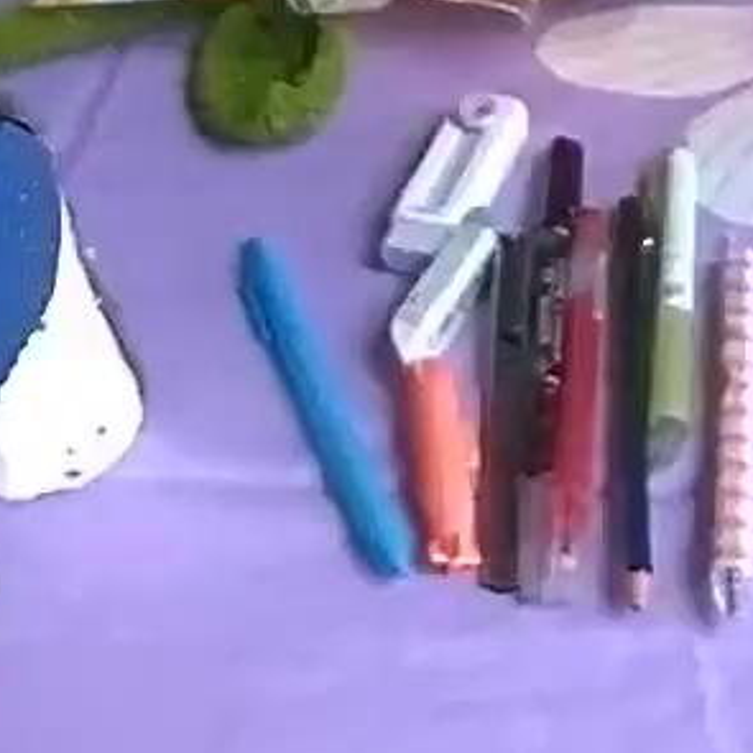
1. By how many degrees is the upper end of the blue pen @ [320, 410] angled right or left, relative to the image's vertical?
25° left
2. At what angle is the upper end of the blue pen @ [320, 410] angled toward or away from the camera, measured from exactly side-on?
44° away
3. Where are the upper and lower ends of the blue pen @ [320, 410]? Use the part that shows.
[246, 241] and [401, 575]
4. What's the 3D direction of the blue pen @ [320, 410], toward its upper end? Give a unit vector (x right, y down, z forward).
x=-0.31, y=-0.65, z=0.69
